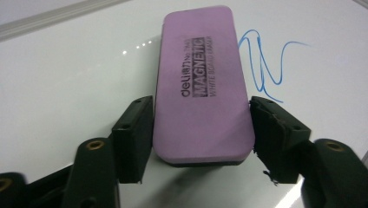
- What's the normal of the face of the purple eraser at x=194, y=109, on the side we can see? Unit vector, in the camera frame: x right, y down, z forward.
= (-0.06, -0.42, -0.90)
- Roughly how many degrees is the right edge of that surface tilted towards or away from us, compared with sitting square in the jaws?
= 3° towards.
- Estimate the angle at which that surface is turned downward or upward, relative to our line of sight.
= 23° up.
